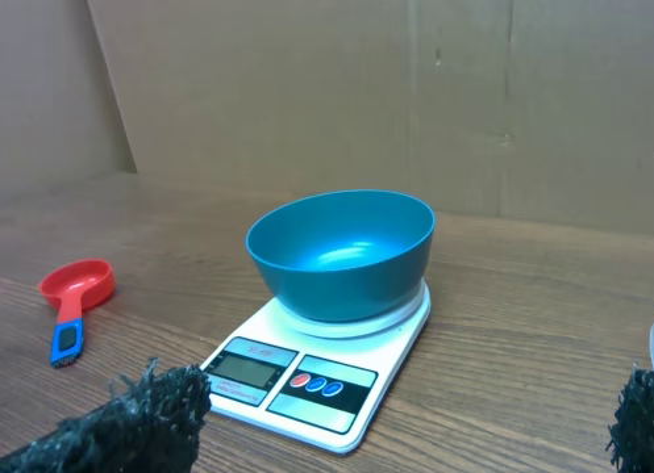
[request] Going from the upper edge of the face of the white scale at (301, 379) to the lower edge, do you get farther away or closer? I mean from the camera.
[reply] Closer.
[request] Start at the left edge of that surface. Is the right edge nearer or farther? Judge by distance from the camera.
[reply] Nearer.
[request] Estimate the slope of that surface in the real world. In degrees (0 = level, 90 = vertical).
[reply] 7°.
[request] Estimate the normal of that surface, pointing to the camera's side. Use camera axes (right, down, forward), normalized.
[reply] [-0.18, -0.84, -0.51]
